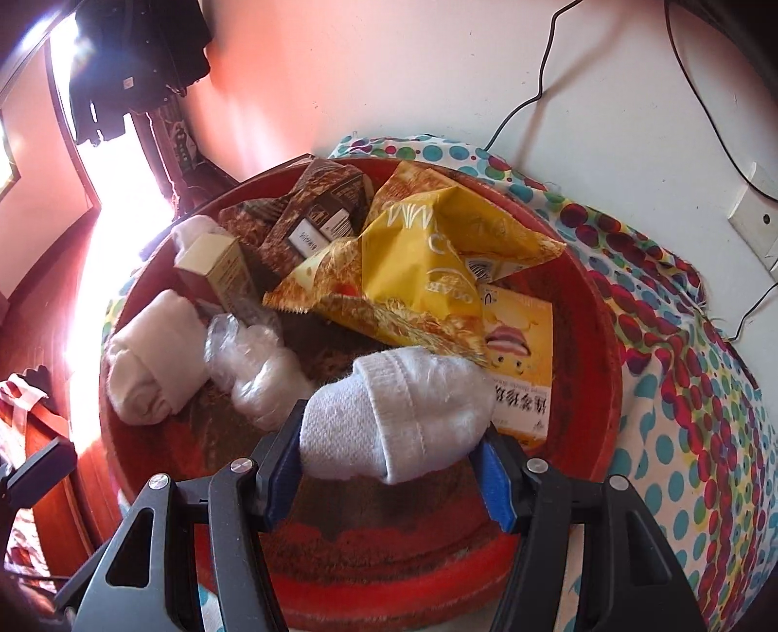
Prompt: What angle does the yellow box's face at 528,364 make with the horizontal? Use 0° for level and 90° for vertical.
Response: 1 degree.

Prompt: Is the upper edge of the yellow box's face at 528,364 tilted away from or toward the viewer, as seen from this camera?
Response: Away from the viewer.

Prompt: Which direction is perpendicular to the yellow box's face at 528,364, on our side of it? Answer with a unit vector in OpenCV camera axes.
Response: x=0.05, y=-0.58, z=-0.81

